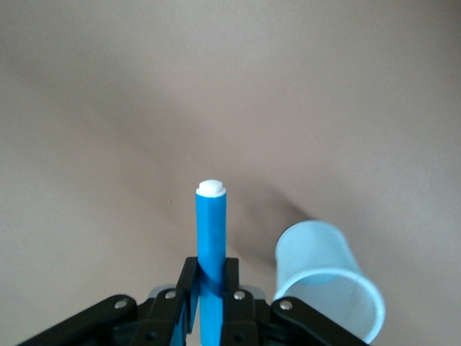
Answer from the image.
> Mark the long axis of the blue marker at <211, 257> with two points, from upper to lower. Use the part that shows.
<213, 180> and <210, 345>
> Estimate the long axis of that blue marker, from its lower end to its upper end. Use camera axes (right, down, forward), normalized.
(0.03, -0.96, -0.27)
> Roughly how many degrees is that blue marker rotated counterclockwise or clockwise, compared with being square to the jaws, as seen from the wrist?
3° CW.
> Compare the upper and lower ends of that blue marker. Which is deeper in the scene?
Lower.
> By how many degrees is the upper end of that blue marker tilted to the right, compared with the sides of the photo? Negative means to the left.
1
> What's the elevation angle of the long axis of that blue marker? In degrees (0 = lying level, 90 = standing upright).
0°.
